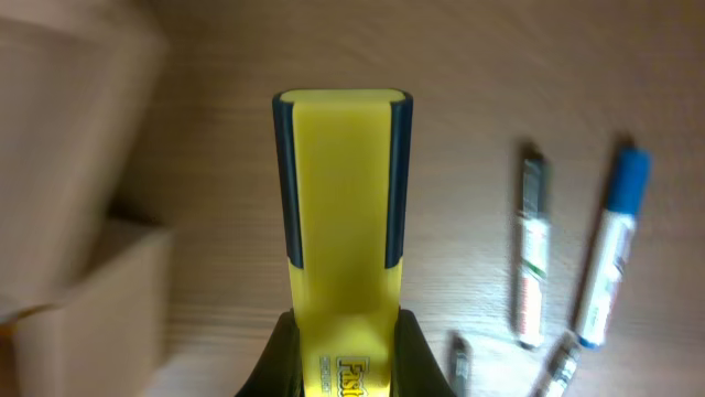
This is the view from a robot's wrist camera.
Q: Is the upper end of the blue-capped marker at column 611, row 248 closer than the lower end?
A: yes
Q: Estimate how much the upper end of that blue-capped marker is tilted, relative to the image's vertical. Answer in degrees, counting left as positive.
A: -14
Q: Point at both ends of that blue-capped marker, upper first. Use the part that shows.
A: column 636, row 148 and column 587, row 347
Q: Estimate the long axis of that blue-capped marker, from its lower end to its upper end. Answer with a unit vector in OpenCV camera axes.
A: x=-0.01, y=-0.95, z=-0.32
